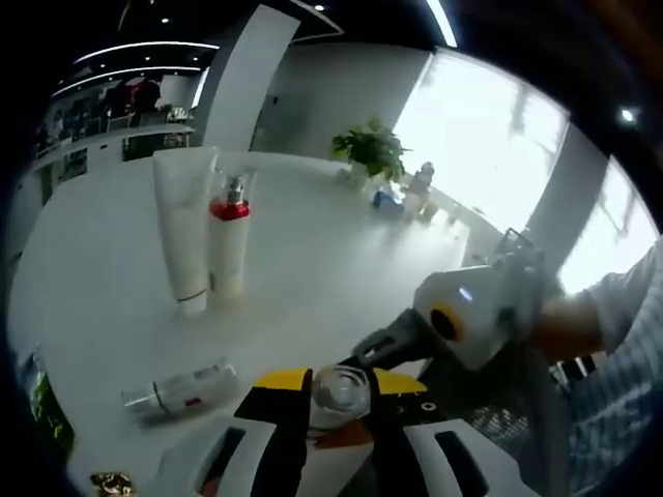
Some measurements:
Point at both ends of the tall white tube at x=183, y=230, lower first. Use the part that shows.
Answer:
x=195, y=313 and x=186, y=147
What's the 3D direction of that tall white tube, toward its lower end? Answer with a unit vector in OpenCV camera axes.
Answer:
(-0.28, 0.84, 0.48)
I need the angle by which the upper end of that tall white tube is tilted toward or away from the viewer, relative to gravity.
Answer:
Away from the viewer by 3 deg.
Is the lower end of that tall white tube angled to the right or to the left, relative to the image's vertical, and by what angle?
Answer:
To the right by 3 deg.
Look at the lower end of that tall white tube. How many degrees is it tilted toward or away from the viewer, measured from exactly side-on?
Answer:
Away from the viewer by 32 deg.
